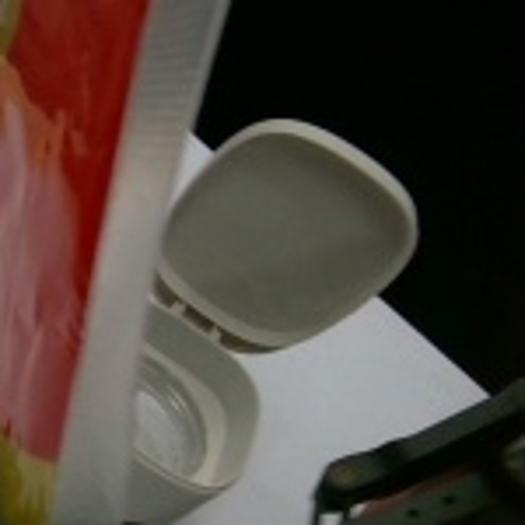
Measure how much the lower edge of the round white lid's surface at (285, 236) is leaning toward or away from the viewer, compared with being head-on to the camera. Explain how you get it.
Normal (right, down, forward): [-0.17, 0.50, -0.85]
Result: Away by 29°
